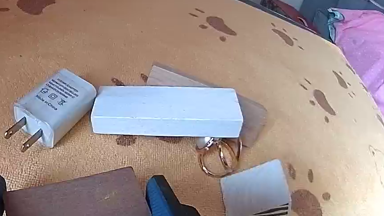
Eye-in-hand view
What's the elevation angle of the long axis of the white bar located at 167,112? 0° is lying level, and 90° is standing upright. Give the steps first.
Ends: right 242,114; left 91,110
Axis, left to right (right, down, forward): [1.00, 0.03, 0.09]
Up: [0.40, -0.66, -0.64]
Result: 19 degrees

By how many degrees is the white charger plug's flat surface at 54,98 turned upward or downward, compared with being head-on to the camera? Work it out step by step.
Normal (right, down, forward): [0.42, -0.66, -0.63]
Result: 43 degrees up

